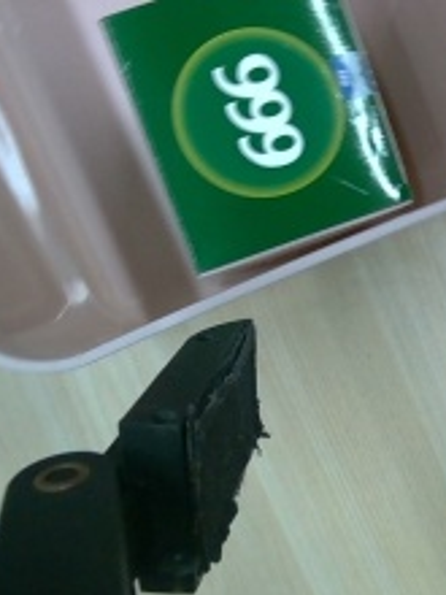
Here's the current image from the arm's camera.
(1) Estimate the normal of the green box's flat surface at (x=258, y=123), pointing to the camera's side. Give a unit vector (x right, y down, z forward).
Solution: x=-0.08, y=-0.01, z=-1.00
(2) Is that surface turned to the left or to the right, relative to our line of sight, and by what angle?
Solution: to the left by 1 deg
